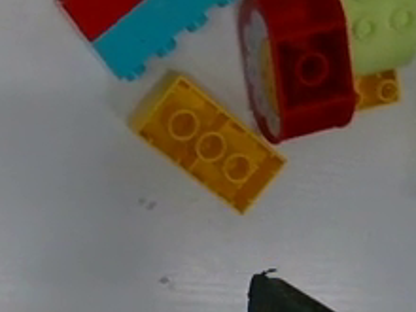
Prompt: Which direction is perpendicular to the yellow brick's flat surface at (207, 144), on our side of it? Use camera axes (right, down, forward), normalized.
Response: [0.26, 0.18, -0.95]

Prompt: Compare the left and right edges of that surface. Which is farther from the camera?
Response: Right.

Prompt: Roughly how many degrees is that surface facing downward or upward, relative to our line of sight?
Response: Down by 10 degrees.

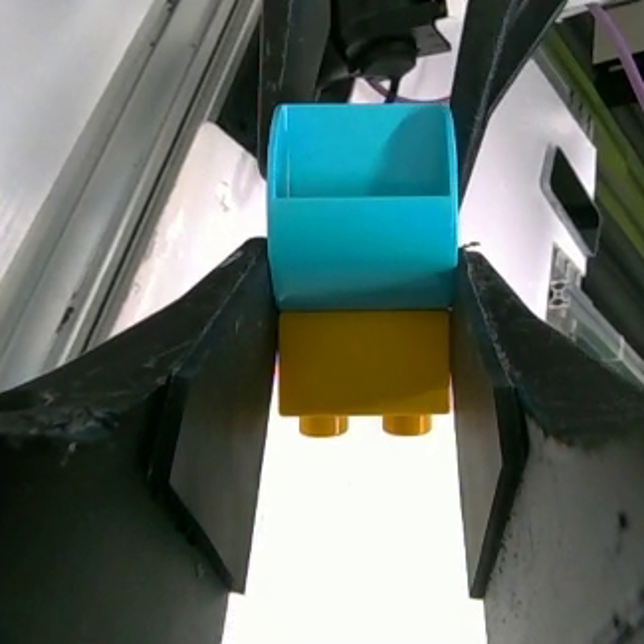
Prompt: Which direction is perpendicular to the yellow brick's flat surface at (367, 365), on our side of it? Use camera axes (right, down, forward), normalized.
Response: [-0.08, 0.20, -0.98]

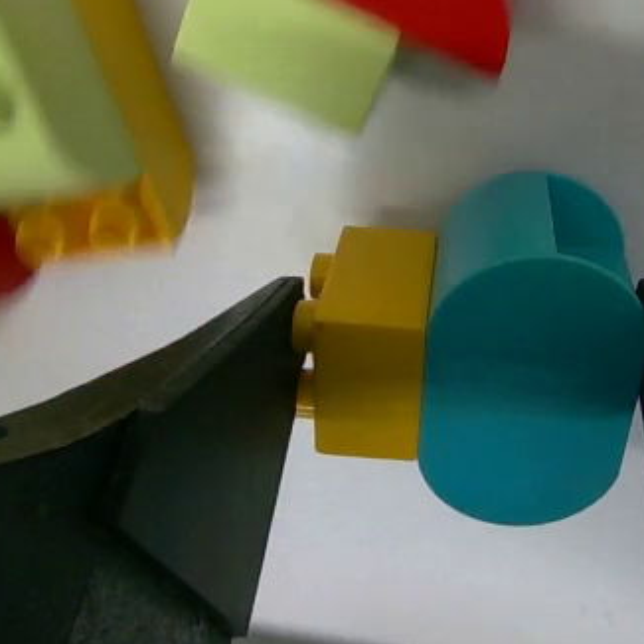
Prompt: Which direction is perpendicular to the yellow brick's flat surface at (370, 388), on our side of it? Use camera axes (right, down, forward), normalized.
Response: [-0.22, 0.57, -0.79]

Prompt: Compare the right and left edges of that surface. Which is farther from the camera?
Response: Left.

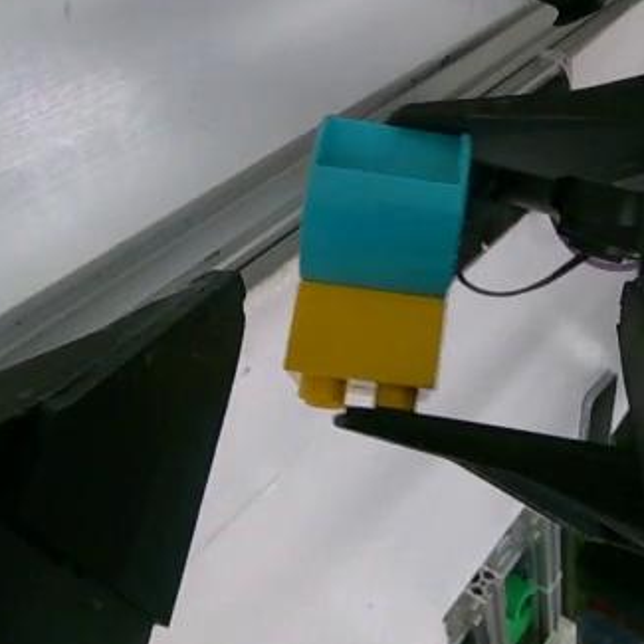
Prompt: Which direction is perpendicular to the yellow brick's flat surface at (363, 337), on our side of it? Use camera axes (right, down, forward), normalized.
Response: [-0.10, 0.02, -0.99]

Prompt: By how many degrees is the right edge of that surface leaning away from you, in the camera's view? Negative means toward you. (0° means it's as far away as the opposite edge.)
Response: -3

